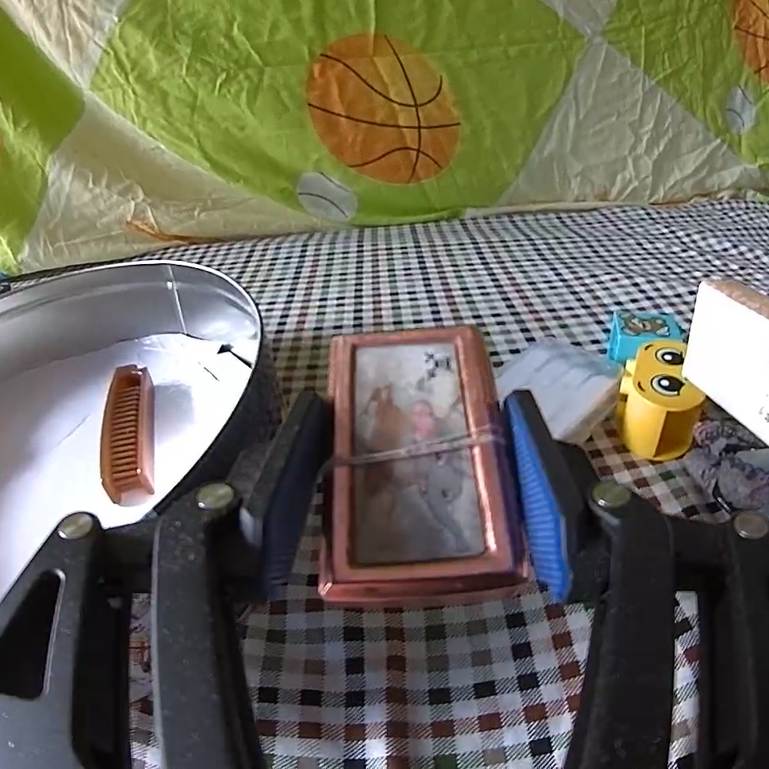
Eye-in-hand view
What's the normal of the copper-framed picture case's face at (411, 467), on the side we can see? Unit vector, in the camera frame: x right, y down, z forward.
[-0.06, -0.57, -0.82]

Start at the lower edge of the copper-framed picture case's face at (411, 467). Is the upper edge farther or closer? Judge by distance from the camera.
farther

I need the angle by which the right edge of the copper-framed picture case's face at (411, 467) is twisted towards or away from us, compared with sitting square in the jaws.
1 degree towards

